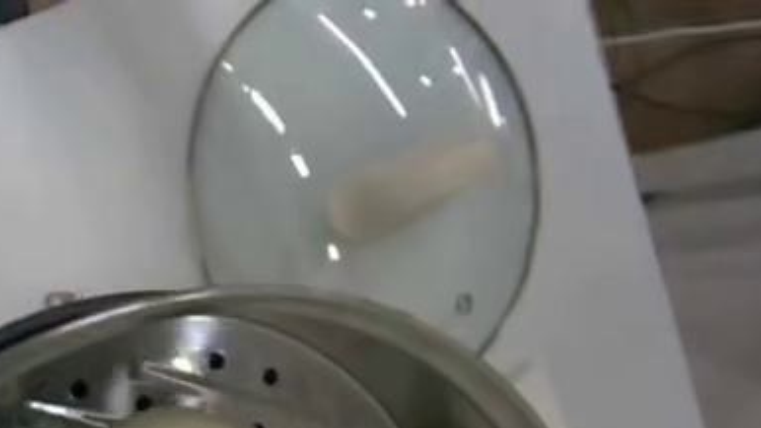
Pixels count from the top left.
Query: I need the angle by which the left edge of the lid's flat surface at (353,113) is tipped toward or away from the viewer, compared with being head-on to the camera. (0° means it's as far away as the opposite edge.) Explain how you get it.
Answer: Normal (right, down, forward): (0.63, -0.15, -0.76)
Result: 38 degrees toward
